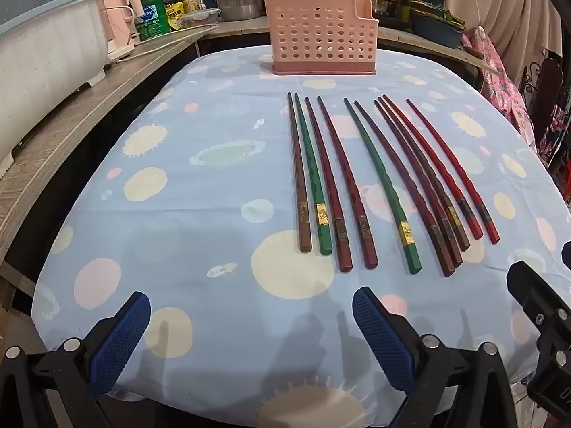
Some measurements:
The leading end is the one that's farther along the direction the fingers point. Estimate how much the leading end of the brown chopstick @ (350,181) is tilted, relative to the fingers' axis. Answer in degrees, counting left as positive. -4
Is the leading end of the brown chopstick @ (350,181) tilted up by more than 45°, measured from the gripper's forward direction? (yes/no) no
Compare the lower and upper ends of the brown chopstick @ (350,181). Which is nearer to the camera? lower
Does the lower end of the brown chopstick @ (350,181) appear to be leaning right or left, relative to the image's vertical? right
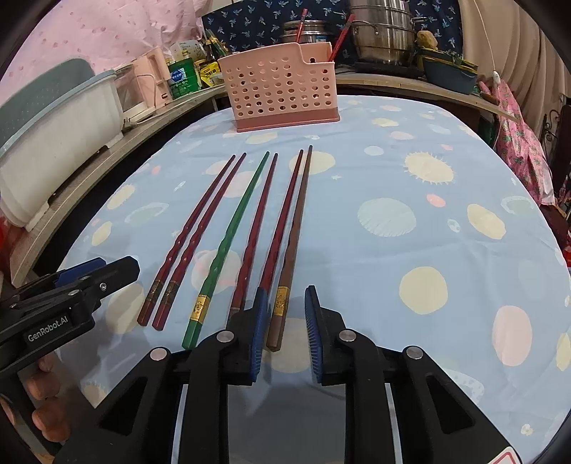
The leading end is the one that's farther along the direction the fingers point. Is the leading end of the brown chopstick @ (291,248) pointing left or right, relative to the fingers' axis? right
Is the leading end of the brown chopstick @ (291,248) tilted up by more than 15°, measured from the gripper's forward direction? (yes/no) yes
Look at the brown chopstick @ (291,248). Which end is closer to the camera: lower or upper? lower
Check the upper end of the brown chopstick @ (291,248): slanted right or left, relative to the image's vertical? right
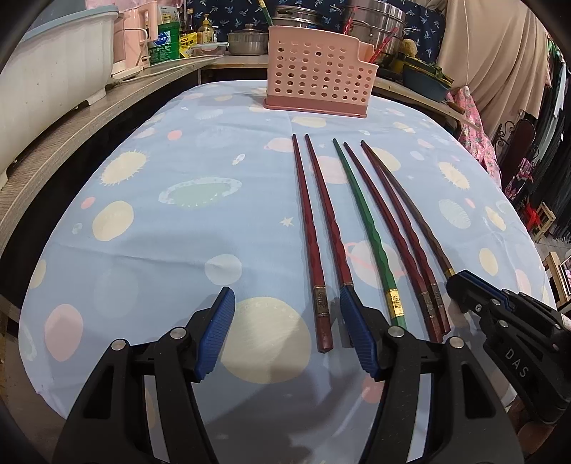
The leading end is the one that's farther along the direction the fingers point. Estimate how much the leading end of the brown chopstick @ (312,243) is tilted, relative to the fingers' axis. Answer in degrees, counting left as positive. 3
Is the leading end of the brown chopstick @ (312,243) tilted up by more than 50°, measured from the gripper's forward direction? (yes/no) no
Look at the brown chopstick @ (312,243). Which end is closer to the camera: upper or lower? lower
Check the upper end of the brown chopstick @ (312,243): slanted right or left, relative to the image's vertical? left
